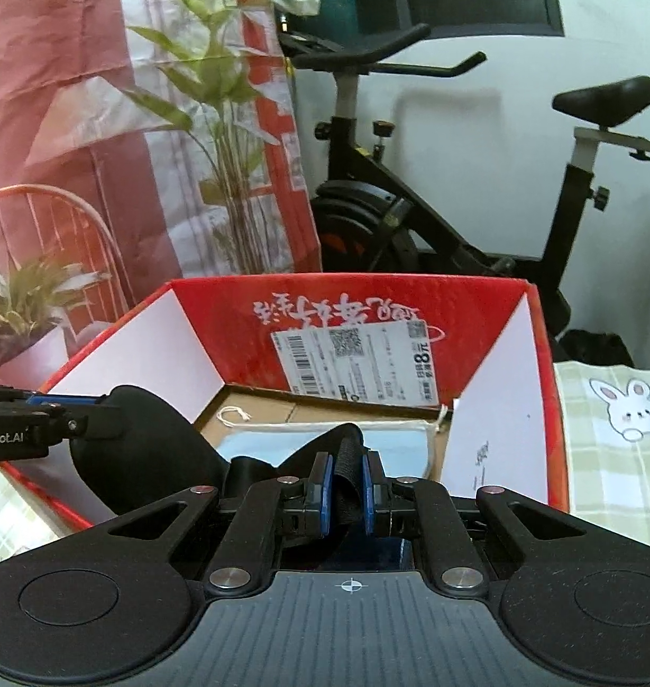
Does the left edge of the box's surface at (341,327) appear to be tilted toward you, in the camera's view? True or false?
false
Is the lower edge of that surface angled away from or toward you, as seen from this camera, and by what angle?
away by 28 deg
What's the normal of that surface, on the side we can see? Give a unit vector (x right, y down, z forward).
x=-0.37, y=0.48, z=-0.80
